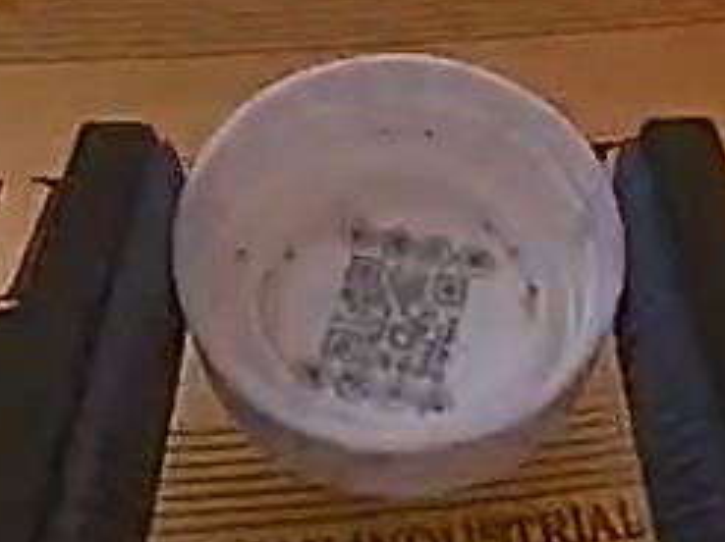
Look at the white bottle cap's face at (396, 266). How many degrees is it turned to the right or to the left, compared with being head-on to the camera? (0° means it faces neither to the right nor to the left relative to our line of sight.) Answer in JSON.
{"direction": "right", "degrees": 10}
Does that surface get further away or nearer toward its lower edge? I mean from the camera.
Nearer.
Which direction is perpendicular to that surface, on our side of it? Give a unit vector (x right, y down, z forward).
x=0.15, y=-0.25, z=-0.96
